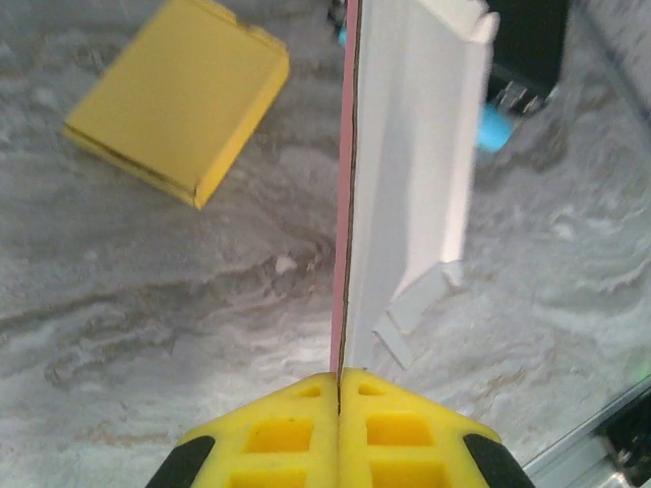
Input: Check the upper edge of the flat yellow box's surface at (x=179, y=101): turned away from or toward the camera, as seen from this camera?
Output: Away from the camera.
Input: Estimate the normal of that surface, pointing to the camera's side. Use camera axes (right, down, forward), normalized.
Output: x=0.24, y=-0.25, z=-0.94
